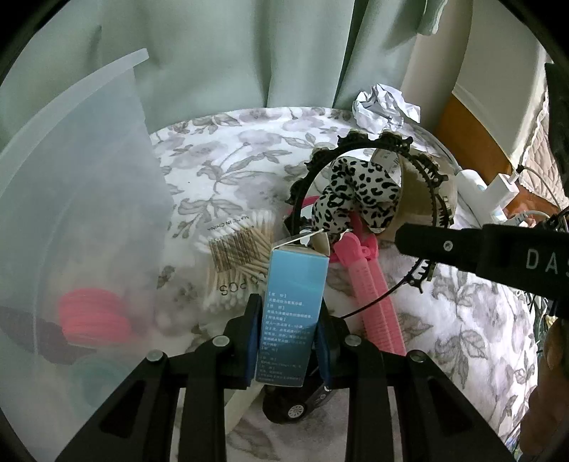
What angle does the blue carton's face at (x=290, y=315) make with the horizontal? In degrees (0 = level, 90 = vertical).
33 degrees.
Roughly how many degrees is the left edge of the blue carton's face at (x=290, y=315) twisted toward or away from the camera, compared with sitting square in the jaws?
Away by 2 degrees.
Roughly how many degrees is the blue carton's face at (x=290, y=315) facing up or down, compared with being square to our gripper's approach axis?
Up by 13 degrees.
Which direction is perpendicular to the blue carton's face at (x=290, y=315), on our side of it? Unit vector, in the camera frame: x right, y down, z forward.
(-0.01, -0.02, -1.00)
